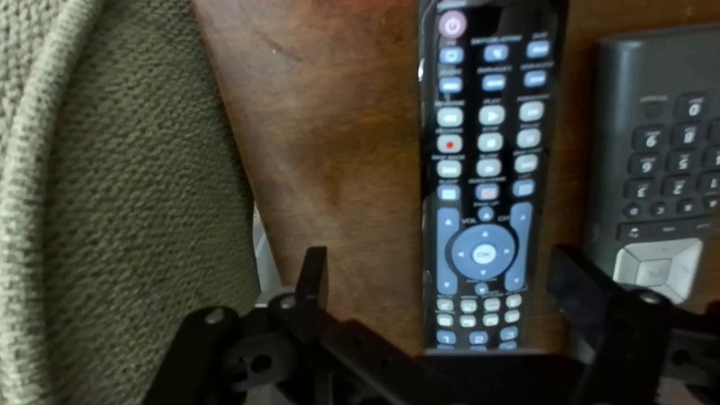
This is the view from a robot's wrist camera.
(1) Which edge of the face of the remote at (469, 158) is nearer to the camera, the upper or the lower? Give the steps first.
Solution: Normal (right, down, forward): x=-0.01, y=0.41, z=-0.91
Result: upper
